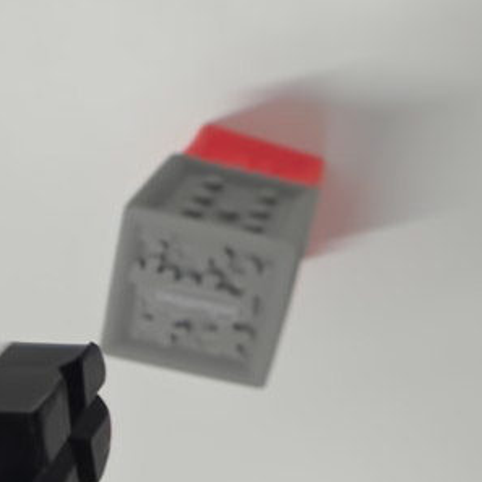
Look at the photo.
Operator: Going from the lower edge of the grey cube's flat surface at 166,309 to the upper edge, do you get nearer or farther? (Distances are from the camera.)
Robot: nearer
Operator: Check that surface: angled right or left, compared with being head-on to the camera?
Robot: left
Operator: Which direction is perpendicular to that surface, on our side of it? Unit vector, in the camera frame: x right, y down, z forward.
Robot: [-0.18, 0.39, -0.90]
